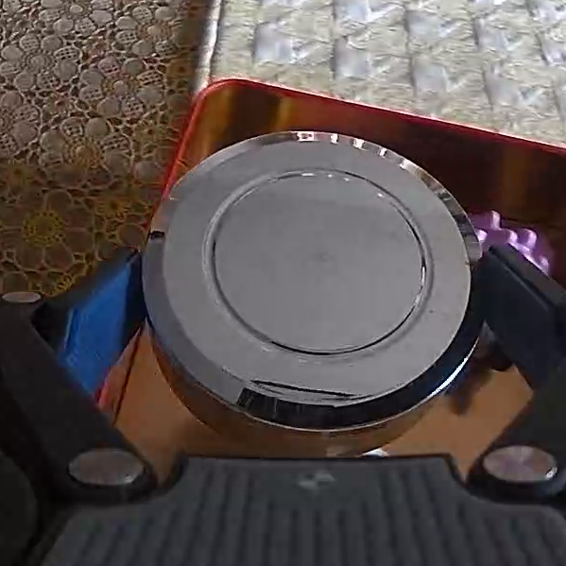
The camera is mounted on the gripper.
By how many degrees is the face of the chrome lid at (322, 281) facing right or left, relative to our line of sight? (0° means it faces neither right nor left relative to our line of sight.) Right by 6°.
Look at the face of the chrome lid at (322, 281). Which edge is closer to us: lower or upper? The lower edge.
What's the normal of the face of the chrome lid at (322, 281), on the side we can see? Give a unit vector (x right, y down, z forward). (0.05, -0.44, -0.90)
